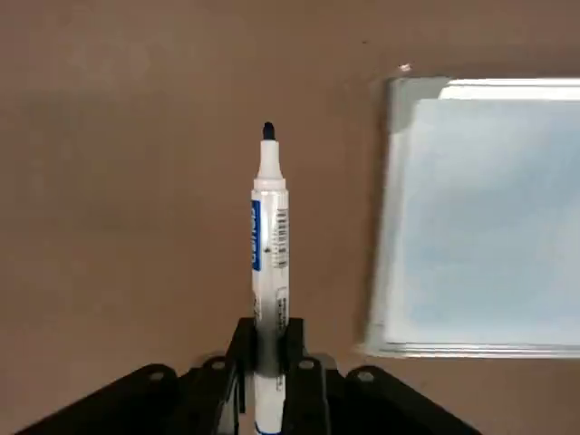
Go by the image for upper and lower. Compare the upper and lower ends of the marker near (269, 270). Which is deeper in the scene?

Lower

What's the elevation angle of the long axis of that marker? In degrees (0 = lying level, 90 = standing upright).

16°

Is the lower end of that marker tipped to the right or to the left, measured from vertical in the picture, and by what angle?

0°

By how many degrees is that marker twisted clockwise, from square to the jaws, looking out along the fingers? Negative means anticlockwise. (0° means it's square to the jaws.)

1

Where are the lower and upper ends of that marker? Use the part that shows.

(270, 434) and (269, 122)

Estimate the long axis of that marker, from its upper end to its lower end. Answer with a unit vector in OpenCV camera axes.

(0.00, 1.00, 0.08)

